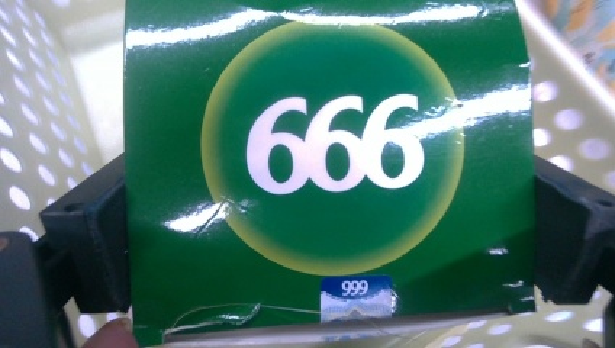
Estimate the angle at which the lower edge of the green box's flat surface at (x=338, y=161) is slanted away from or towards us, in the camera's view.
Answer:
2° towards
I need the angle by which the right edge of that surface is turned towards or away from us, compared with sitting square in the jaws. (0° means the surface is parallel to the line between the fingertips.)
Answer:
3° away
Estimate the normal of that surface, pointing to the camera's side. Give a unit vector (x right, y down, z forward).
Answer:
[0.05, 0.00, -1.00]
